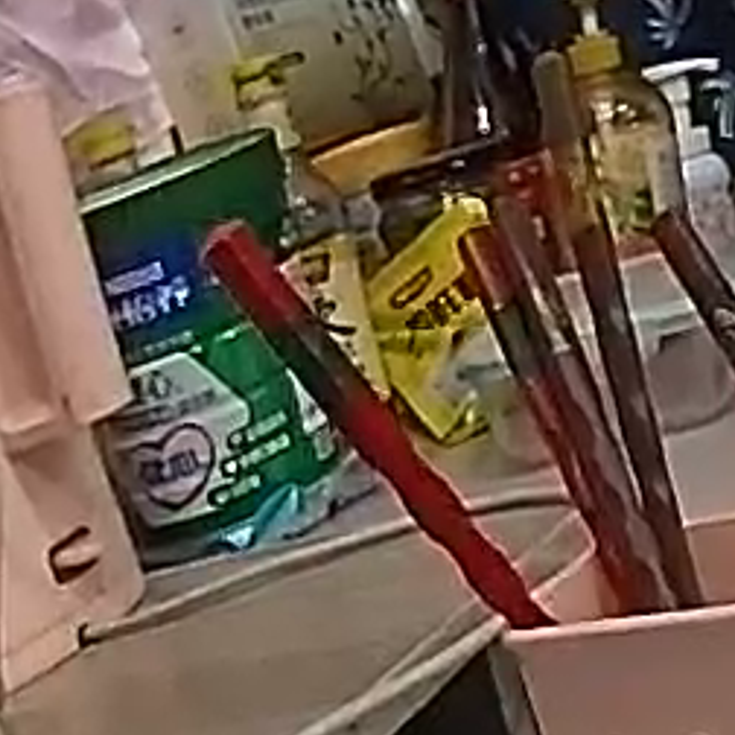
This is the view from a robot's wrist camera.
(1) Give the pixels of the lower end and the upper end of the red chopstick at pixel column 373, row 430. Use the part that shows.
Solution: column 540, row 634 and column 212, row 227
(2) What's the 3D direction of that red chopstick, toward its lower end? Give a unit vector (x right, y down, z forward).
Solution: (0.62, 0.75, 0.22)
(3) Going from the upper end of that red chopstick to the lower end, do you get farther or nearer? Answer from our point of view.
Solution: farther
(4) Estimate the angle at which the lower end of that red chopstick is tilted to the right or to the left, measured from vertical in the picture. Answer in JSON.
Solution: {"direction": "right", "degrees": 39}
